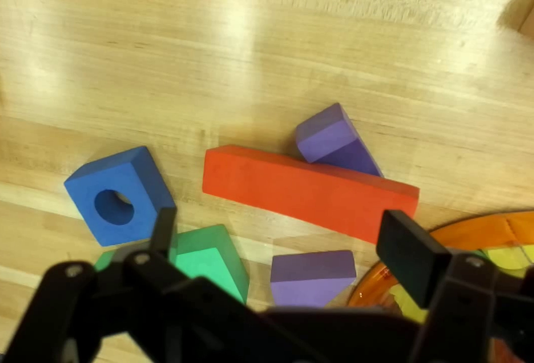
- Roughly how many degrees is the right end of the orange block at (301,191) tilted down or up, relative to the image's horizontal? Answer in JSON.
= {"direction": "down", "degrees": 15}
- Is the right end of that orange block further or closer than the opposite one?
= closer
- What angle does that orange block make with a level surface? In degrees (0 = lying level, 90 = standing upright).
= 17°
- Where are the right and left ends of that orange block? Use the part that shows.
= (412,221) and (203,164)
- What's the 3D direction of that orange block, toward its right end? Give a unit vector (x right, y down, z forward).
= [0.93, 0.26, -0.27]
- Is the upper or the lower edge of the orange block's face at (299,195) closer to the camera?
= upper
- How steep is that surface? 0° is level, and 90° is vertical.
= 18°
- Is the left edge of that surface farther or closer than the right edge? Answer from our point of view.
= farther
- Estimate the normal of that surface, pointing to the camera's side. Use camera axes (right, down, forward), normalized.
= [-0.34, 0.32, -0.89]
